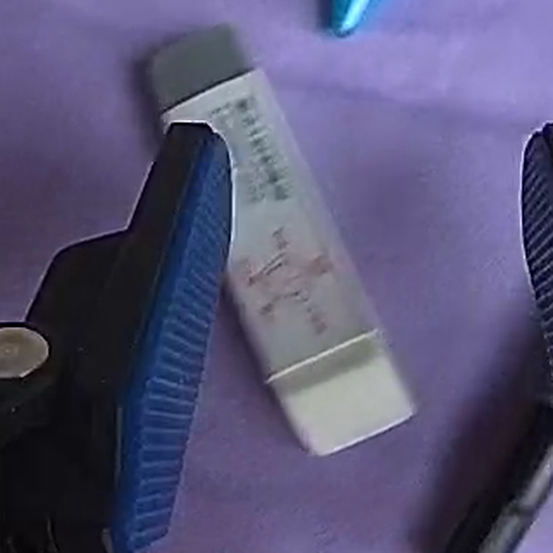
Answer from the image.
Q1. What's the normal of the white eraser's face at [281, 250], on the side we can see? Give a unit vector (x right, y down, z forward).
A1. [-0.24, -0.22, -0.94]

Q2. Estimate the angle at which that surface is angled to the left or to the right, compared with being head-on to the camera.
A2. 14 deg to the left

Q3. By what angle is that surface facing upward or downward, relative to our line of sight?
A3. 14 deg upward

